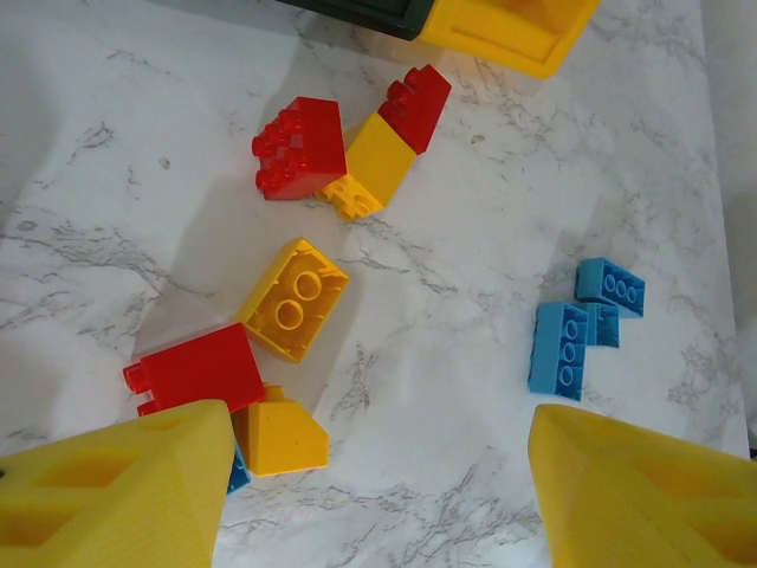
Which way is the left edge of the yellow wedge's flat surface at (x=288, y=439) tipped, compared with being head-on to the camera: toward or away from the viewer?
toward the viewer
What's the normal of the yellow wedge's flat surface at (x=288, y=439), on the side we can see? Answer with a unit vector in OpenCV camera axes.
(0.54, -0.10, -0.83)
